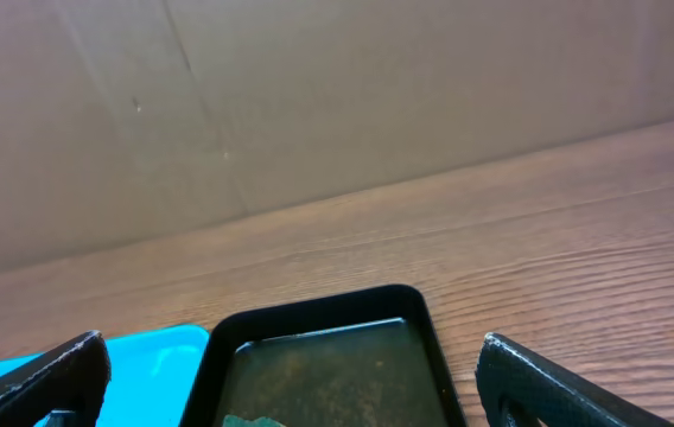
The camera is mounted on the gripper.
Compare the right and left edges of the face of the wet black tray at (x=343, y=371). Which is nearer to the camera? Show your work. Normal (right, down, forward): (-0.23, -0.87, -0.44)
Result: The right edge
